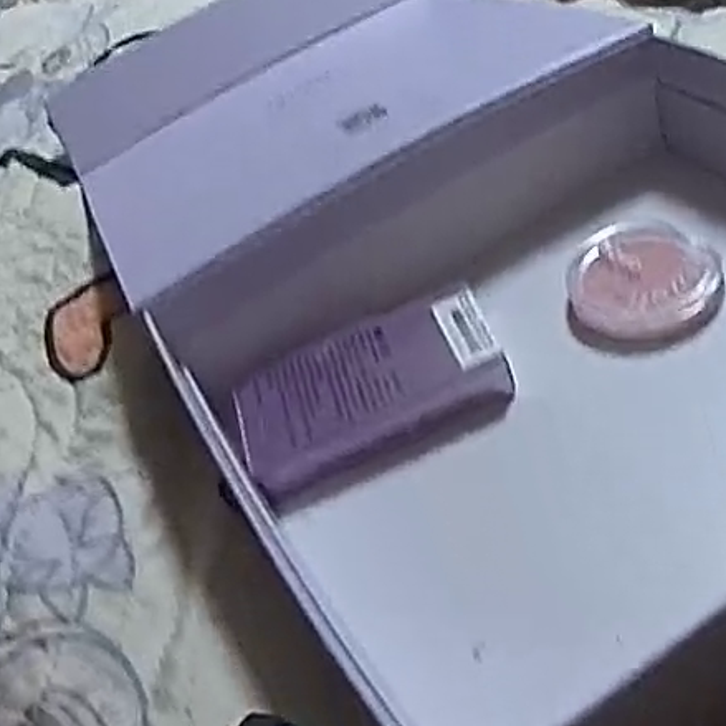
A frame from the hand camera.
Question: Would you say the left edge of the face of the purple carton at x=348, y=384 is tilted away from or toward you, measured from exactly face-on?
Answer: away

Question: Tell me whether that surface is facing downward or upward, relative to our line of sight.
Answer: up

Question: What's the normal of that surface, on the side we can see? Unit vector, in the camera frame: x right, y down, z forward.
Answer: [-0.35, -0.68, -0.65]

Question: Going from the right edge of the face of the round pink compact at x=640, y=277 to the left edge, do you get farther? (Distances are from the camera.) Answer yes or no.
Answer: yes

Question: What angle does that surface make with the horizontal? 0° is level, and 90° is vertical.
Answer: 8°

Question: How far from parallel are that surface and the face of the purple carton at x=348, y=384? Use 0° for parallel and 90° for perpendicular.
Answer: 3°

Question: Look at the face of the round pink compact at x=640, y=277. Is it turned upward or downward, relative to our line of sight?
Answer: up

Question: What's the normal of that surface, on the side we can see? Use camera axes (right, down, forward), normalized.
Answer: [-0.36, -0.64, -0.68]

